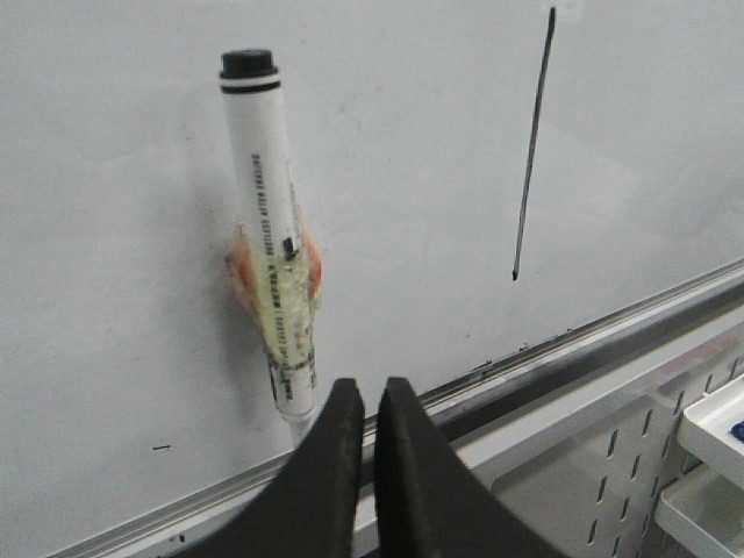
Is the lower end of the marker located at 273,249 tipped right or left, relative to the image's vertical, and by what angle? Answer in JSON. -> {"direction": "right", "degrees": 8}
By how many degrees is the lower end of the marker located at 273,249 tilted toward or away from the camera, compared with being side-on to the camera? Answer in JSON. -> {"direction": "away", "degrees": 25}
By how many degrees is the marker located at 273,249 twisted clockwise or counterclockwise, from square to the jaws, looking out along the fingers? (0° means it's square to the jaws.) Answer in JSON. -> {"direction": "counterclockwise", "degrees": 6}
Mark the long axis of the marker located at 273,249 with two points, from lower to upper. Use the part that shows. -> 301,444 and 244,50
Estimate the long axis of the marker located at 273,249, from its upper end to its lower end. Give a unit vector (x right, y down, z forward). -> (0.06, 0.90, 0.44)
